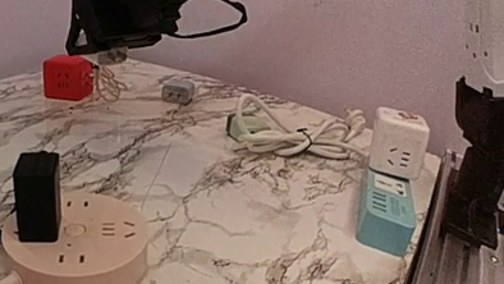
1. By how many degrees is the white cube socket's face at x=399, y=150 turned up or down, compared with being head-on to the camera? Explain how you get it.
Normal (right, down, forward): x=-0.26, y=0.32, z=-0.91
Result: 19 degrees down
